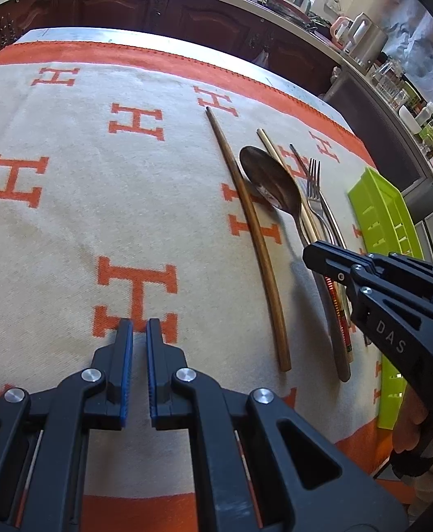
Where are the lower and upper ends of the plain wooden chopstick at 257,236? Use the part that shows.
285,371 and 205,107

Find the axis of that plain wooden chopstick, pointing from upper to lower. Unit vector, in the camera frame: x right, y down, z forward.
(0.21, 0.94, -0.26)

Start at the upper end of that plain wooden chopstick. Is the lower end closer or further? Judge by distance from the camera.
Closer.

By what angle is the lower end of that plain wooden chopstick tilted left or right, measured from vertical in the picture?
17° right.

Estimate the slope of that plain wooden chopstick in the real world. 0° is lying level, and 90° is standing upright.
0°.

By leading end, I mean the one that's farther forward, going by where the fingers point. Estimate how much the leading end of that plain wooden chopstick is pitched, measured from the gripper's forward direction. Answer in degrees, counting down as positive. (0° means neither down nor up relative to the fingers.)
-54

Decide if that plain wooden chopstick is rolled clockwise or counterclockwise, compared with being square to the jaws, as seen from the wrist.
Counterclockwise.

